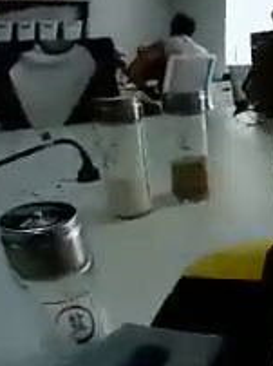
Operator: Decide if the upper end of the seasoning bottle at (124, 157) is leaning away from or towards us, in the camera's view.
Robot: Towards us
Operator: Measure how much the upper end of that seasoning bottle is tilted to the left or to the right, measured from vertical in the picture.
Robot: 7 deg to the left
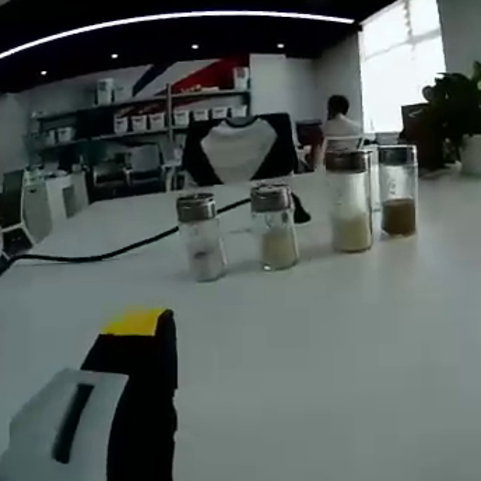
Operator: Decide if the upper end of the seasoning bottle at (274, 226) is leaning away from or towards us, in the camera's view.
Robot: Towards us
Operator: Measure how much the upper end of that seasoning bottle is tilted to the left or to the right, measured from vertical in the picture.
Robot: 13 deg to the left
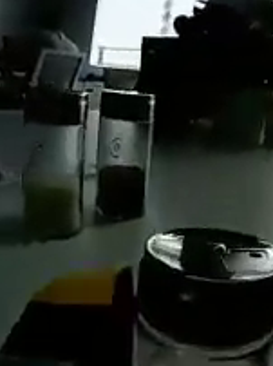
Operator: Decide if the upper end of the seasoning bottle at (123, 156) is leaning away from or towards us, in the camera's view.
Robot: Towards us
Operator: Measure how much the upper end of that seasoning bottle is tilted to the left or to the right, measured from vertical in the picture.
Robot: 4 deg to the right
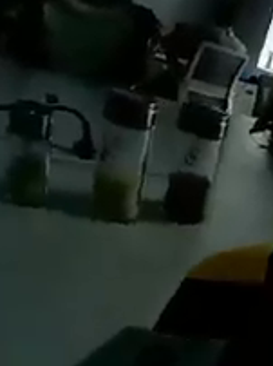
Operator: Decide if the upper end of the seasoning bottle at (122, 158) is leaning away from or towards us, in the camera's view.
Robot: Towards us
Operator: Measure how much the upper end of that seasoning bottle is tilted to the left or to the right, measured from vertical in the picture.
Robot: 9 deg to the right
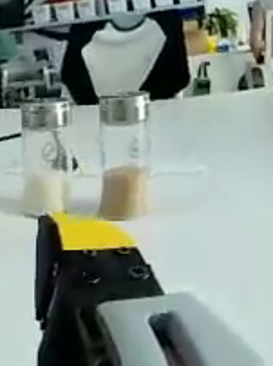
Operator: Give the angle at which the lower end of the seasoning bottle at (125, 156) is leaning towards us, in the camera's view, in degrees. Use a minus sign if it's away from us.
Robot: -14
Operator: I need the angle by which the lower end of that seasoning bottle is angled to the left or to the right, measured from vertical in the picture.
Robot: 1 deg to the left
